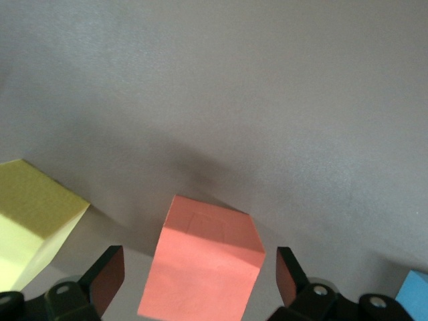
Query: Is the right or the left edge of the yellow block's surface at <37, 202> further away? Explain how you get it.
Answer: Normal (right, down, forward): x=0.60, y=-0.79, z=-0.15
Result: right
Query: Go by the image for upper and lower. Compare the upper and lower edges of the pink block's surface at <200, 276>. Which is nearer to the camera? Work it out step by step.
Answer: Normal (right, down, forward): x=0.03, y=0.18, z=-0.98
Result: upper
